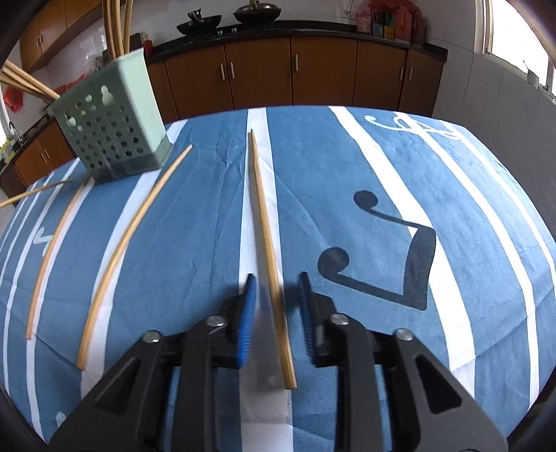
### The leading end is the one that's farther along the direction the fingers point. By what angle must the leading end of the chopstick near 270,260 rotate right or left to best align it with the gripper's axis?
turn it 11° right

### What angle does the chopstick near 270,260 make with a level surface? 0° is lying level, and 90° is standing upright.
1°

